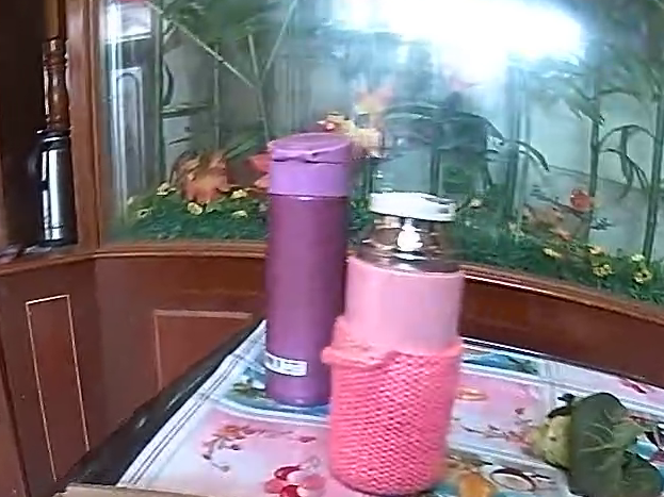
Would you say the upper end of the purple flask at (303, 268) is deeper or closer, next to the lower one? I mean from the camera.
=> Closer
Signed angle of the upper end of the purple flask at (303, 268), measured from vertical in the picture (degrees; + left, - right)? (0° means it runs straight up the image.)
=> -4
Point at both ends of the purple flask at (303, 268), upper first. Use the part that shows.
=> (313, 132) and (293, 406)
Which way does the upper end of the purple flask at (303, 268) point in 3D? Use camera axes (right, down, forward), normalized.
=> x=0.09, y=-0.98, z=-0.15
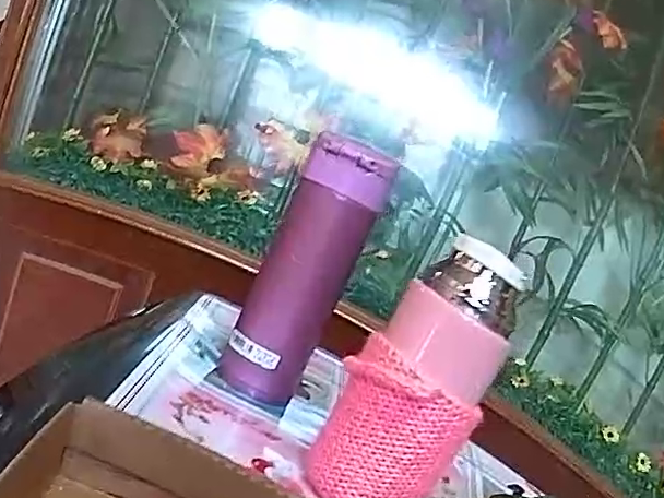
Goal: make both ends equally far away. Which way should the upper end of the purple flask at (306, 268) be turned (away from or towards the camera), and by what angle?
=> Turn it away from the camera by 5 deg
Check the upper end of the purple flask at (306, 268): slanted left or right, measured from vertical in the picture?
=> Right
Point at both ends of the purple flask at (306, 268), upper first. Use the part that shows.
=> (363, 143) and (245, 394)
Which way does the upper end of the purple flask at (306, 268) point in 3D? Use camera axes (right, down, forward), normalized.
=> x=0.44, y=-0.90, z=-0.03
